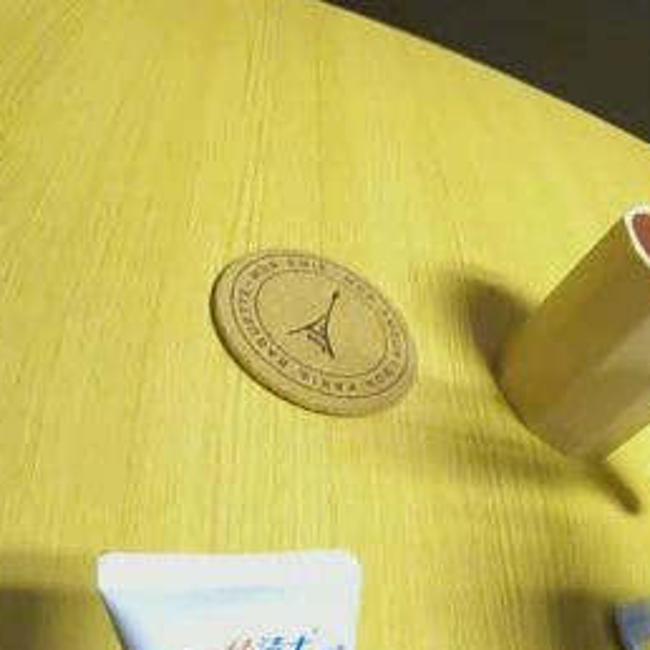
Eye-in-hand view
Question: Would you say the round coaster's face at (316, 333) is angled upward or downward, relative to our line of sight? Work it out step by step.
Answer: Normal (right, down, forward): x=0.43, y=-0.62, z=-0.65
Result: up

